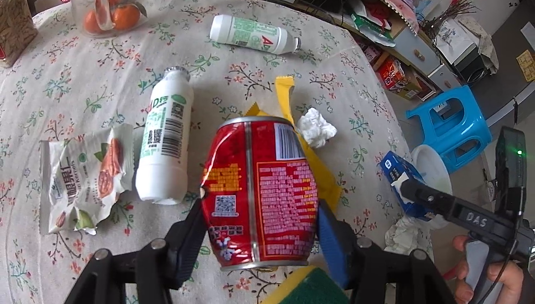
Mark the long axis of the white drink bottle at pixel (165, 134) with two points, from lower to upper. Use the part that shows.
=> (163, 204) and (175, 66)
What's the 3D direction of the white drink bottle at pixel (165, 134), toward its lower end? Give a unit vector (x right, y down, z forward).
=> x=0.12, y=0.93, z=-0.35
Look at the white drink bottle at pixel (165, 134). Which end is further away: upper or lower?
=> Upper.
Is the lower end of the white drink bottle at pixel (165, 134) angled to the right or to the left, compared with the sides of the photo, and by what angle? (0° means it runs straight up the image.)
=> 5° left.
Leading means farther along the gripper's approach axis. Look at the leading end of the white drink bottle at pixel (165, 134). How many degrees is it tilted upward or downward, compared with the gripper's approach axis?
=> 54° up.
